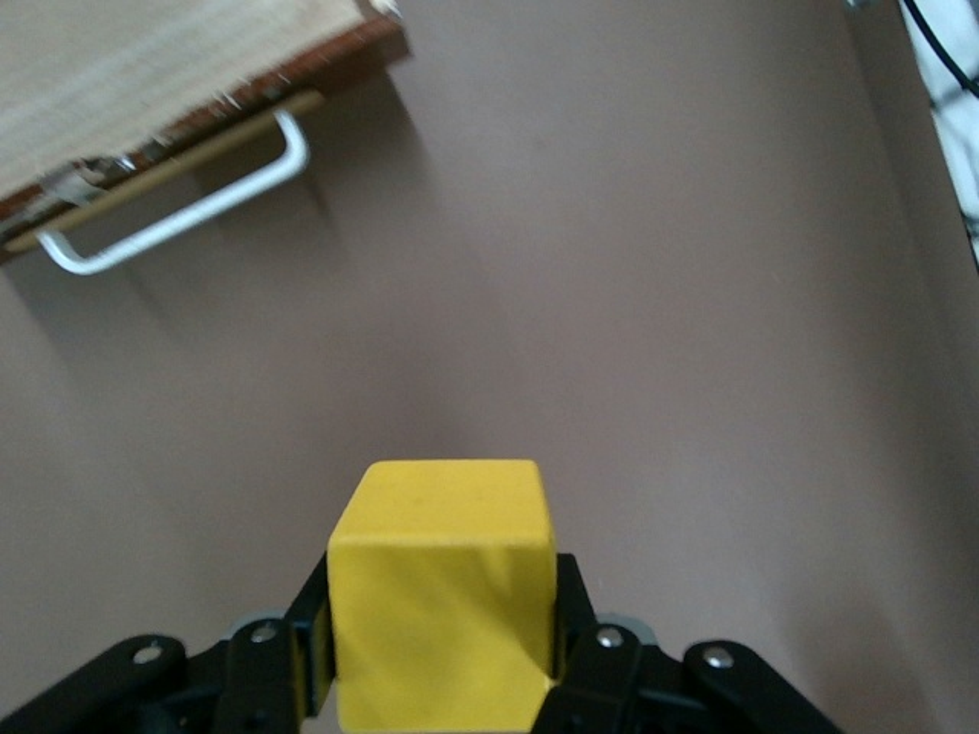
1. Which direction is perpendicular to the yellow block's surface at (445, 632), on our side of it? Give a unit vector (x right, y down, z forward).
x=-0.01, y=0.17, z=-0.99
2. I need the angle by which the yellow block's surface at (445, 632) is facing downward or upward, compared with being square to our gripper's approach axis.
3° down
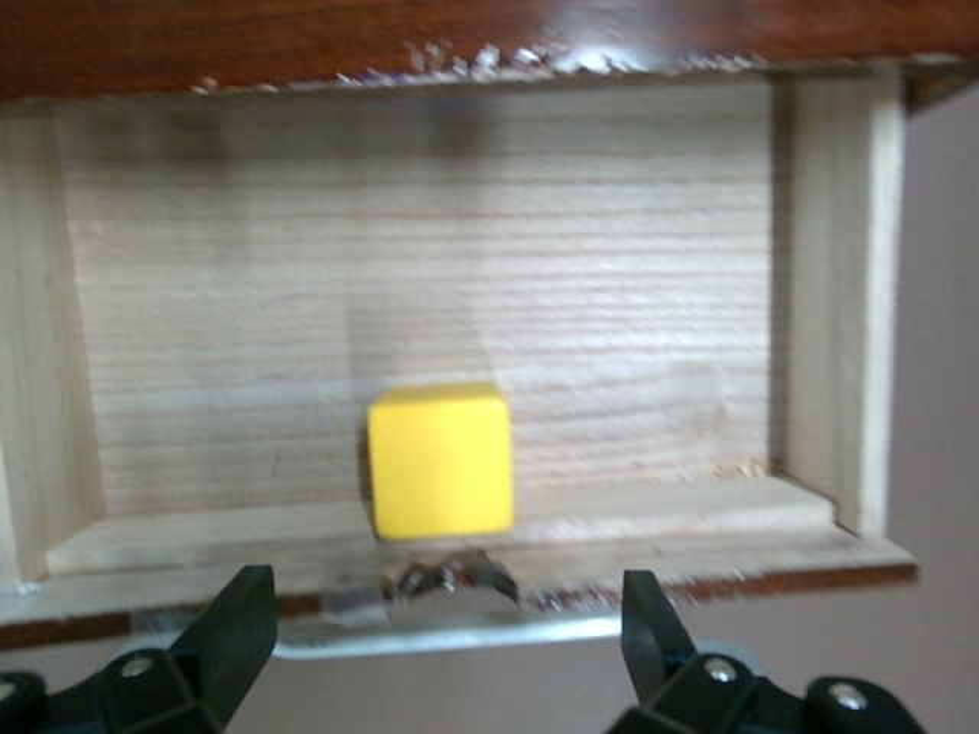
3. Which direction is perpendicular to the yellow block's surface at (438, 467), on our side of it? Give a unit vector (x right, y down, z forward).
x=0.05, y=0.07, z=-1.00
